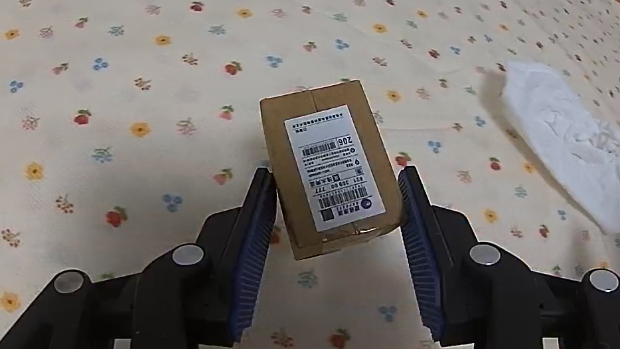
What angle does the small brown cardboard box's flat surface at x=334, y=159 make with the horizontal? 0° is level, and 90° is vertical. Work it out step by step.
Normal (right, down, forward): [0.02, -0.25, -0.97]
Up: [0.28, -0.45, -0.85]
Result: 20°

